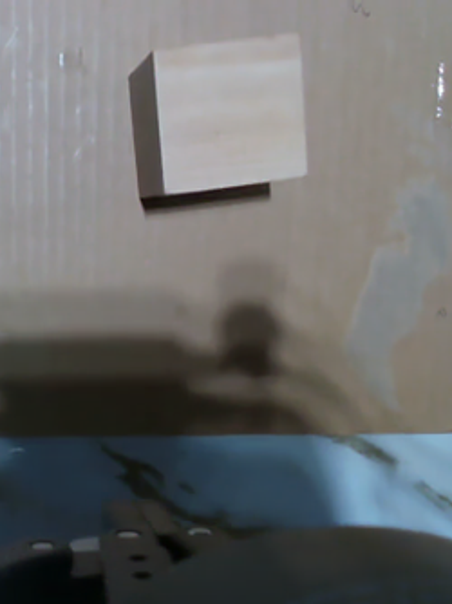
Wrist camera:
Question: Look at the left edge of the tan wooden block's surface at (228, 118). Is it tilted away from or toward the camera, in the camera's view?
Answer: toward

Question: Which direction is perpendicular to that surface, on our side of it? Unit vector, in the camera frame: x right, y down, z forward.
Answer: x=0.27, y=0.14, z=-0.95

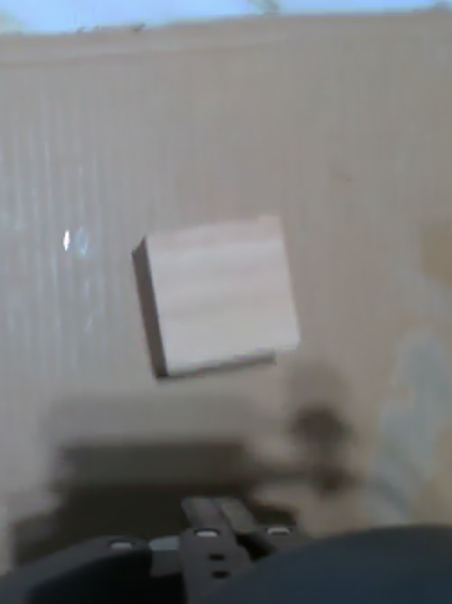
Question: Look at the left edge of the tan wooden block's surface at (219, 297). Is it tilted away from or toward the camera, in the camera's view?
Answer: toward

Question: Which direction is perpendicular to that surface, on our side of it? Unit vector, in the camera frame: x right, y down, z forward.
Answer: x=0.22, y=-0.02, z=-0.98

